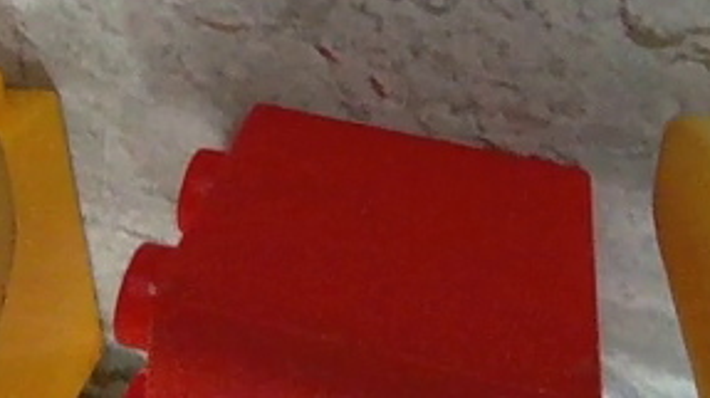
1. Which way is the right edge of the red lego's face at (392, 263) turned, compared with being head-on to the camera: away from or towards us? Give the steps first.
Normal (right, down, forward): [0.10, -0.77, -0.64]
Result: away
